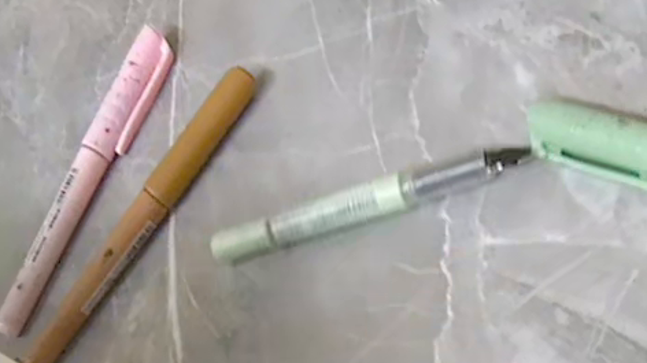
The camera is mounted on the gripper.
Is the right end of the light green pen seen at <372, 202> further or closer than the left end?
closer
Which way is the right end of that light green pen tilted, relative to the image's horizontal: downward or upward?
up
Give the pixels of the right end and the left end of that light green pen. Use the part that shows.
<532, 151> and <212, 253>
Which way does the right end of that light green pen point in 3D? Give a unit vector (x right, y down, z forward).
x=0.87, y=-0.28, z=-0.42
